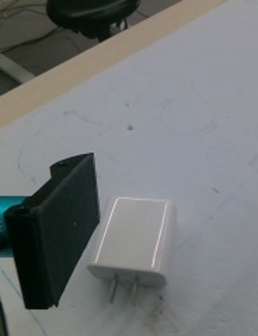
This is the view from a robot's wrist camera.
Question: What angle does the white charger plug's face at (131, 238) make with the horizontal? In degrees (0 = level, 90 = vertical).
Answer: 2 degrees

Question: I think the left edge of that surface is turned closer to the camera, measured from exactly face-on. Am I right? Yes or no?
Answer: No

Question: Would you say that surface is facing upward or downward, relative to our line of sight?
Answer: Upward

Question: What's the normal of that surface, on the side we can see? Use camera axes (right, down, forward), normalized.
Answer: x=-0.15, y=-0.62, z=-0.77

